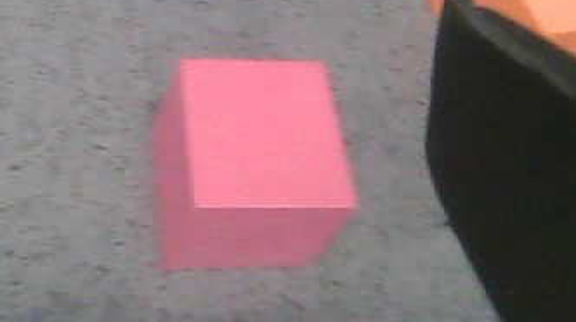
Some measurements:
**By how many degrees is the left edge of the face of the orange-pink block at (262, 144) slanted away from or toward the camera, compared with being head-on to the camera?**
toward the camera by 15 deg

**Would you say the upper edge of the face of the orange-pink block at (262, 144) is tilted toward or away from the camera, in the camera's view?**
away from the camera

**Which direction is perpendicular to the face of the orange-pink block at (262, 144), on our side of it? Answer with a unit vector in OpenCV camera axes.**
[0.25, -0.44, -0.86]

